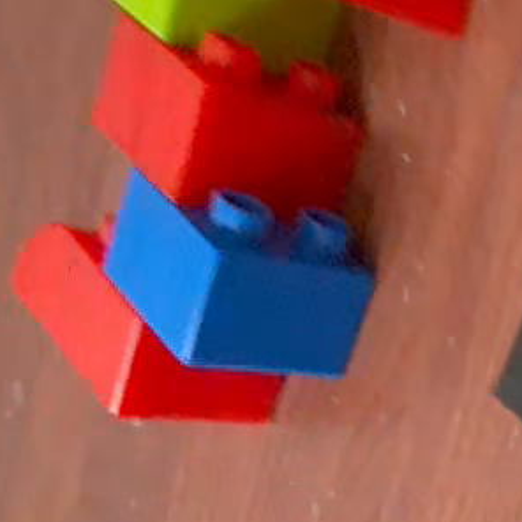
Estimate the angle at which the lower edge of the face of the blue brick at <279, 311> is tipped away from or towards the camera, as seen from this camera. 29 degrees away
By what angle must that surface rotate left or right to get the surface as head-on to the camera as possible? Turn it 18 degrees left
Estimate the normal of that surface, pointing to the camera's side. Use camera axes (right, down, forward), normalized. x=0.27, y=0.44, z=-0.86
